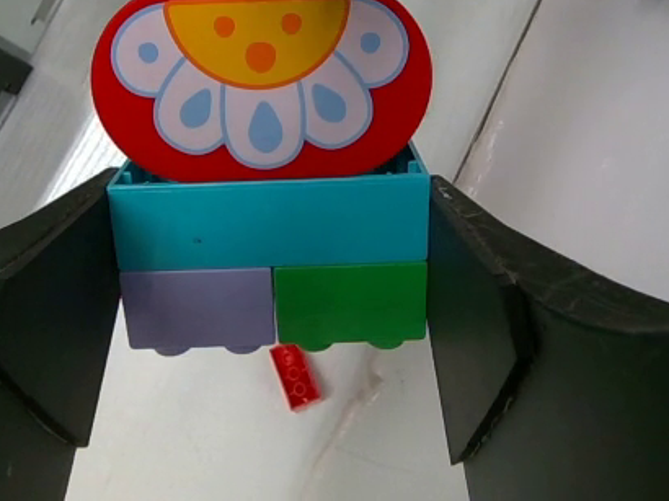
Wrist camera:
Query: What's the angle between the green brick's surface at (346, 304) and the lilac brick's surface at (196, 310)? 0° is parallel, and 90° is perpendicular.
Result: 0°
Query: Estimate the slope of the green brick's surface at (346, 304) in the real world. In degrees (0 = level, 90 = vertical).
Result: 28°
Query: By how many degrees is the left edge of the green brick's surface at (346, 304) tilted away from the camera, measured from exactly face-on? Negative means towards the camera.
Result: -6
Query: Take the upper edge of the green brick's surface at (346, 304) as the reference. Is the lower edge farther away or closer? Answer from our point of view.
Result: farther away
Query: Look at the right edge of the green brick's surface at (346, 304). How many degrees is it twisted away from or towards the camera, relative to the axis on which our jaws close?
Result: 1° away from the camera
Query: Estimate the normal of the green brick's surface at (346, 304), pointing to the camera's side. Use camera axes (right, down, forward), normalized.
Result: [0.06, 0.52, -0.85]
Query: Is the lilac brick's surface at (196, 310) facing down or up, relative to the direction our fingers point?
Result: up
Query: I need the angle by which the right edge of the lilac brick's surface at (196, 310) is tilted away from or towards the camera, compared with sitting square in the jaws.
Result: 1° away from the camera
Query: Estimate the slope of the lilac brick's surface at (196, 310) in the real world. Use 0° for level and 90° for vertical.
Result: 29°
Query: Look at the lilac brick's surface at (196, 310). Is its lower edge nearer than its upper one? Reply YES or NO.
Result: NO
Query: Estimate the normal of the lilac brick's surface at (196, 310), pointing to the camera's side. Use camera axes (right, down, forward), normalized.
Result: [0.06, 0.53, -0.85]
